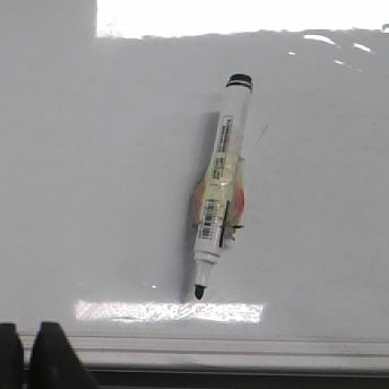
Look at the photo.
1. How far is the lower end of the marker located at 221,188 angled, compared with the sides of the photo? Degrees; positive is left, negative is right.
10
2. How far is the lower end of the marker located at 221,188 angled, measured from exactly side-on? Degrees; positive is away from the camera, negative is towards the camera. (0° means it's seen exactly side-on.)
-16
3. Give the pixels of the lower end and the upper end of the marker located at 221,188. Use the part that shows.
201,299 and 241,74
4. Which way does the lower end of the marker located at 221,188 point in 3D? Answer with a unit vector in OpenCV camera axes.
[-0.17, 0.95, -0.25]
